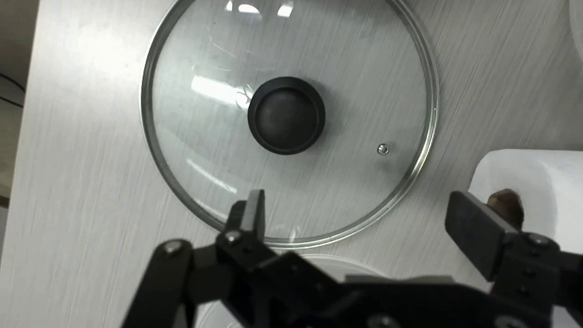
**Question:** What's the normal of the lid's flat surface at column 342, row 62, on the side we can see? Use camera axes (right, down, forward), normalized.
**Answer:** (-0.01, 0.25, -0.97)

